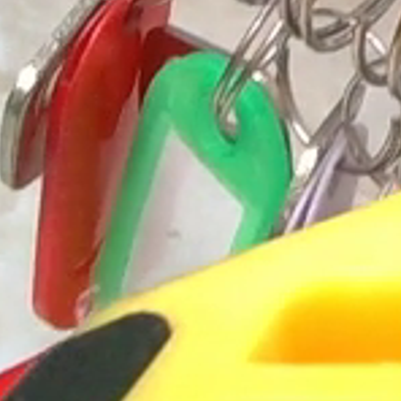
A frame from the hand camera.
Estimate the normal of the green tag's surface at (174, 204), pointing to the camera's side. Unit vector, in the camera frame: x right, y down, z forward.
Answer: (-0.70, 0.41, -0.58)
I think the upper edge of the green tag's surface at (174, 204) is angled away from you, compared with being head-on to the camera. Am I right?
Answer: No
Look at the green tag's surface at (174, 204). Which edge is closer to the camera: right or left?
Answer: Right
